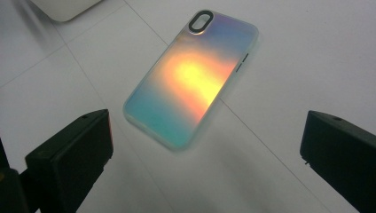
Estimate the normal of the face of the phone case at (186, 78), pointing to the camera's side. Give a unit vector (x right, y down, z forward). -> (-0.12, -0.33, -0.93)
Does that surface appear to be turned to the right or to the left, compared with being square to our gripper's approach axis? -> Left
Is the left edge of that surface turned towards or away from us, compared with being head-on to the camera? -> Away
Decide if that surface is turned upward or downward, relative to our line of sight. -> Up
